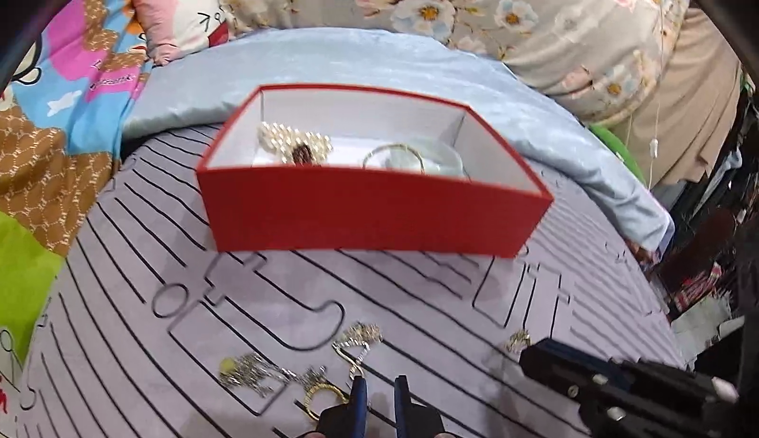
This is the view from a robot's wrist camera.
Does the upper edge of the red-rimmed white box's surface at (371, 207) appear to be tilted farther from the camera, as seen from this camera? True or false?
false
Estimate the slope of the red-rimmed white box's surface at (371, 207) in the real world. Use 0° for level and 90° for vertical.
90 degrees
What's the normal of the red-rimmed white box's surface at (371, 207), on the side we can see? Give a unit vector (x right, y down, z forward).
(0.12, 0.68, -0.73)
